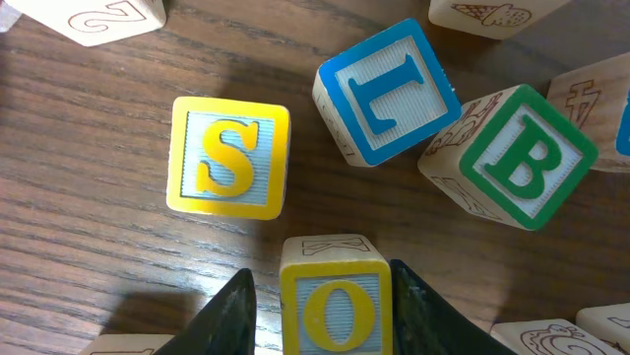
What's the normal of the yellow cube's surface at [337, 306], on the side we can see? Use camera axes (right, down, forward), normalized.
x=0.02, y=-0.04, z=-1.00
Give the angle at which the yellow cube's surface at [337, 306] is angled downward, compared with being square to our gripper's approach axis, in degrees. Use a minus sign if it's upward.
-27
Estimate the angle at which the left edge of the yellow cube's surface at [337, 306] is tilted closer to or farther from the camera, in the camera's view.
Closer by 5°.
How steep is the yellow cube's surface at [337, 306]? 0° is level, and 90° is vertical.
5°.
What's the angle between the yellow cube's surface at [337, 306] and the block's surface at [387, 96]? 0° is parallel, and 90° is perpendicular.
5°.
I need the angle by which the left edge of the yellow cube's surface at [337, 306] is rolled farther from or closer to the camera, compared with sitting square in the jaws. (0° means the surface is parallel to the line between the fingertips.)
Closer by 1°.
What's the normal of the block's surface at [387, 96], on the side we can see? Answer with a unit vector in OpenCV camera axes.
x=0.07, y=0.04, z=-1.00
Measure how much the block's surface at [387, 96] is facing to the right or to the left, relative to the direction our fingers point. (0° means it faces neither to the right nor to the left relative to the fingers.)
Right by 4°.
